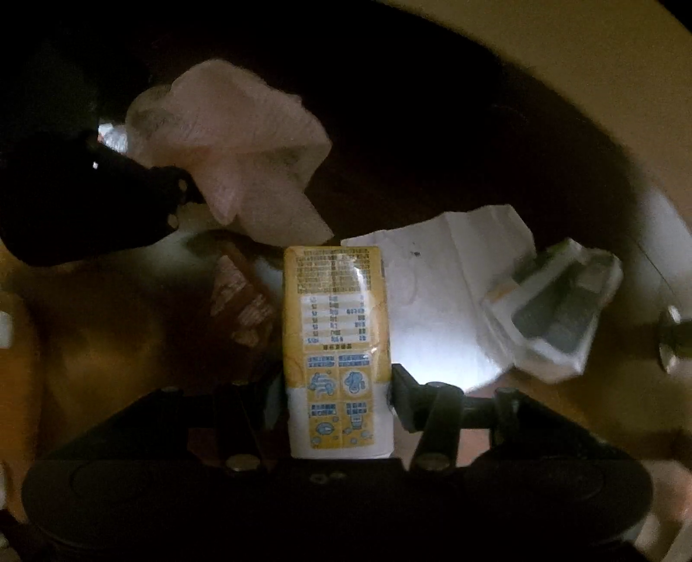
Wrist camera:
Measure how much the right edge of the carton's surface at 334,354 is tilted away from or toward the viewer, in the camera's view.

Away from the viewer by 2 deg

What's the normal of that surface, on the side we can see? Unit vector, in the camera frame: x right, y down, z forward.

(0.07, -0.18, -0.98)

